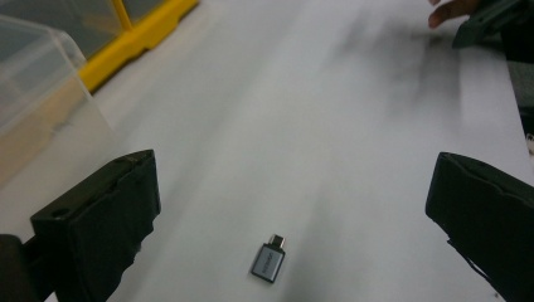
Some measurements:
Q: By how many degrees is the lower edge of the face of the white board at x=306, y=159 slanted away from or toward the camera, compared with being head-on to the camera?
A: toward by 36 degrees
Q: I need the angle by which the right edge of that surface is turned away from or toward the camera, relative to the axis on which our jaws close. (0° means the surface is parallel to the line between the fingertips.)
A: away by 1 degree
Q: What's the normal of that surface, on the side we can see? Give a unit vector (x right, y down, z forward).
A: [0.02, -0.60, -0.80]
